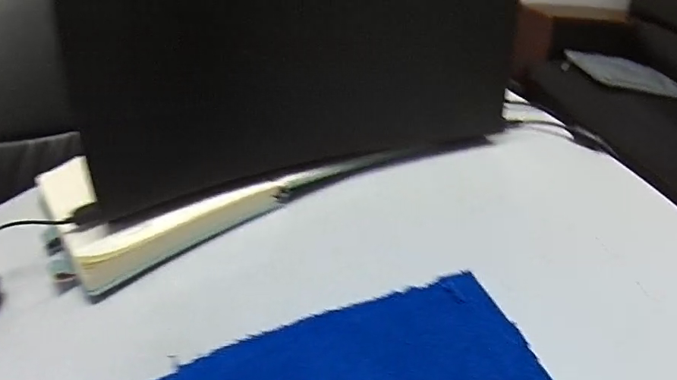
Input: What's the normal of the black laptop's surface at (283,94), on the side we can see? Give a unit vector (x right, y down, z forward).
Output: x=0.41, y=0.43, z=-0.81
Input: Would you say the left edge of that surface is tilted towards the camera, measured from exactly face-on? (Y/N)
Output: Y
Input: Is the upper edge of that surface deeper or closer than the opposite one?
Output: closer
